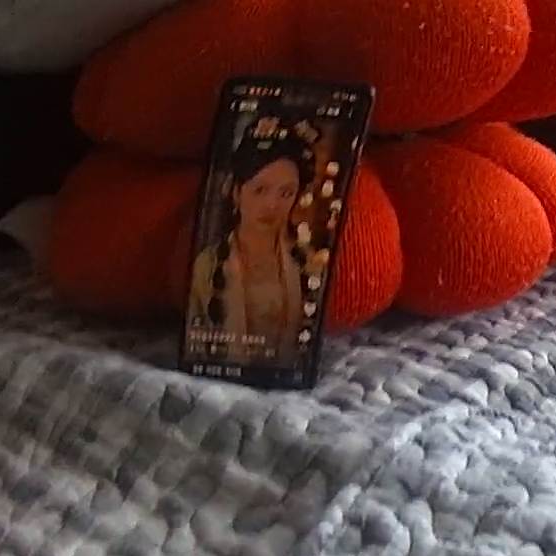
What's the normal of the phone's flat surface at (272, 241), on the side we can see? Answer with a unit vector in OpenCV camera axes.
(-0.19, 0.15, -0.97)

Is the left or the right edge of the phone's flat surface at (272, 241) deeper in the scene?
Left.

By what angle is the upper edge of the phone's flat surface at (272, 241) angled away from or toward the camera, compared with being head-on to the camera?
6 degrees toward.

